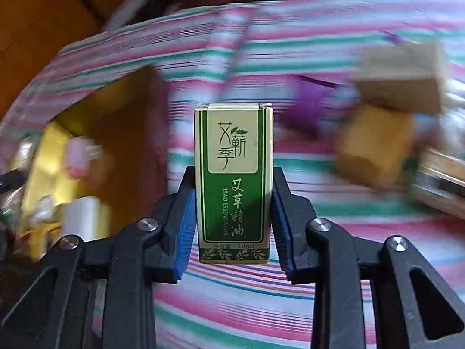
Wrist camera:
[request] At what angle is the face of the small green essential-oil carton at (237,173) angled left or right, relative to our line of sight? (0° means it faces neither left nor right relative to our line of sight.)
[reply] 2 degrees left
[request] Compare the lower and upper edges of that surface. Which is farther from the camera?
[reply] lower
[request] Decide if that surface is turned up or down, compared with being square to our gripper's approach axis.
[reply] up
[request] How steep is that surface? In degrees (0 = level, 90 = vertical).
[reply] 42 degrees
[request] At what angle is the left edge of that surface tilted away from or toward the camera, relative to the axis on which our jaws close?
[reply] 3 degrees away
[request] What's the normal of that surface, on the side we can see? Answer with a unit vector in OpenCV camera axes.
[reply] x=-0.05, y=0.24, z=-0.97
